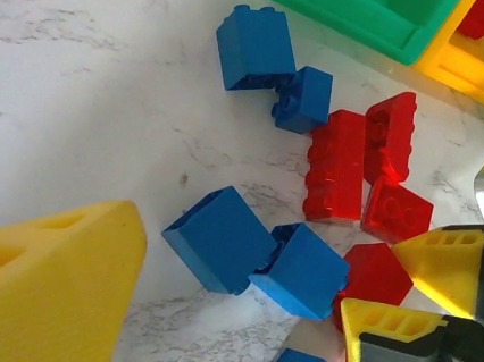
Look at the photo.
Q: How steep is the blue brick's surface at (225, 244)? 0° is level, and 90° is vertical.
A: 1 degree
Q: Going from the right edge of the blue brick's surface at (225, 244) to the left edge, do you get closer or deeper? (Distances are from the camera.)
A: closer
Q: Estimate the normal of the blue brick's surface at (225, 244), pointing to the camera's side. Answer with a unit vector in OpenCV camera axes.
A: [0.36, -0.12, -0.92]
